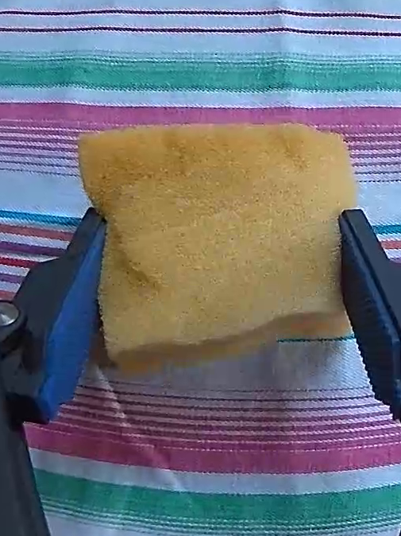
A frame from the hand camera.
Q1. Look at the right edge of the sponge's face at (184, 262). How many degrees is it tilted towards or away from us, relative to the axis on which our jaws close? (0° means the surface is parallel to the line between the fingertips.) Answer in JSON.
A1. {"direction": "towards", "degrees": 5}

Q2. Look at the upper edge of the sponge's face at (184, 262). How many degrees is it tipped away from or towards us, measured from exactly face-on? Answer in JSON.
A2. {"direction": "towards", "degrees": 3}

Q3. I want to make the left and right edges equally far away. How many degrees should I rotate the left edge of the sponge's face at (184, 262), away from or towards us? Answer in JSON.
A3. {"turn": "towards", "degrees": 9}

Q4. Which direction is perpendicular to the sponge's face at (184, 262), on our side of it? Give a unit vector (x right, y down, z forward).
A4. (-0.13, 0.06, -0.99)

